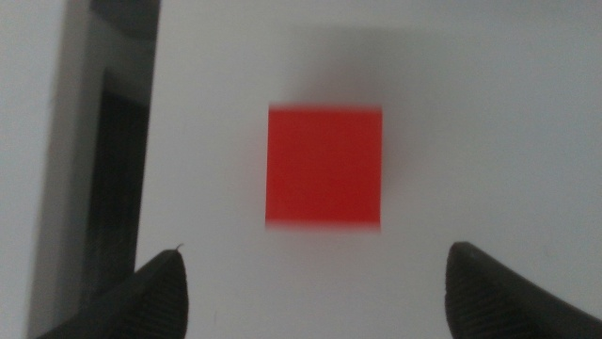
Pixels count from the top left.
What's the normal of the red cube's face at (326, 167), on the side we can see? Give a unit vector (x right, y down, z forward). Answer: [0.02, -0.02, -1.00]
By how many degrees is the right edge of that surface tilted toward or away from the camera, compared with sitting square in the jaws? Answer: 2 degrees away
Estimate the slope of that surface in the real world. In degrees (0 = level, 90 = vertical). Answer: 2 degrees
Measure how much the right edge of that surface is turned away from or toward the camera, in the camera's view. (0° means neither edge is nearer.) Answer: 4 degrees away
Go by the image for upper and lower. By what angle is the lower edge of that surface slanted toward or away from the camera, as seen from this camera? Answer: 2 degrees toward
